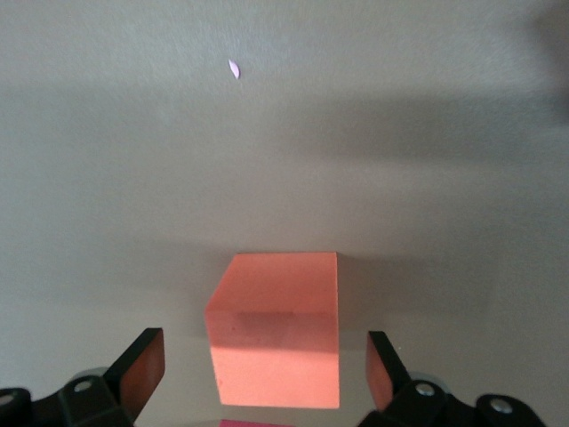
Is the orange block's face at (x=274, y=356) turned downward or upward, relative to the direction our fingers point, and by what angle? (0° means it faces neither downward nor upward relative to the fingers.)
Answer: Down by 15 degrees.
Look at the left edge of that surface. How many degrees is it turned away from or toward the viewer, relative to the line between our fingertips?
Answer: Away by 7 degrees.
